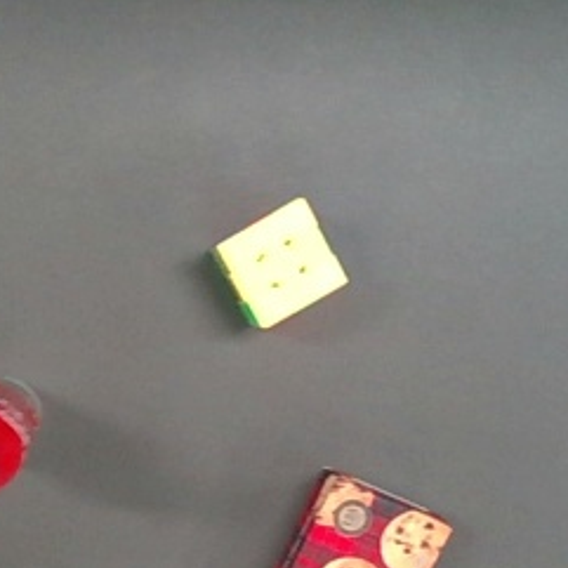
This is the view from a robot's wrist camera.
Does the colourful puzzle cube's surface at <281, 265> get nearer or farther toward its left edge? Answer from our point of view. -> nearer
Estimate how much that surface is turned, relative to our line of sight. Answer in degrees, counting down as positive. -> -2
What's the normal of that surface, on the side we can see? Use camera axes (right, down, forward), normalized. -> [0.15, -0.01, -0.99]
